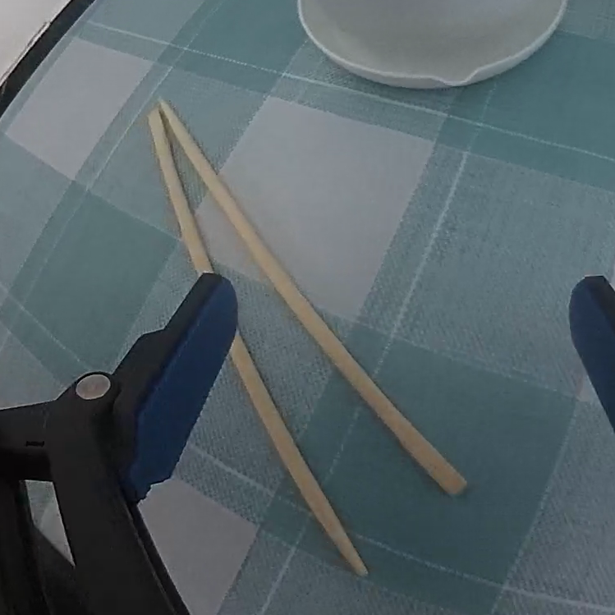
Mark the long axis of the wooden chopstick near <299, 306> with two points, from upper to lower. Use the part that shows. <162, 100> and <460, 492>
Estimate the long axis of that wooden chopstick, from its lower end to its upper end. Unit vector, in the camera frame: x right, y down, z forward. [-0.56, -0.74, 0.38]
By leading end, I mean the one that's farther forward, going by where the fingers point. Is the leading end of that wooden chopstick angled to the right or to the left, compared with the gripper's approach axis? To the left.
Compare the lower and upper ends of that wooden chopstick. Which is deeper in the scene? The upper end.
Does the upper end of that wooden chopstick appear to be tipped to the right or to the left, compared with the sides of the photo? To the left.
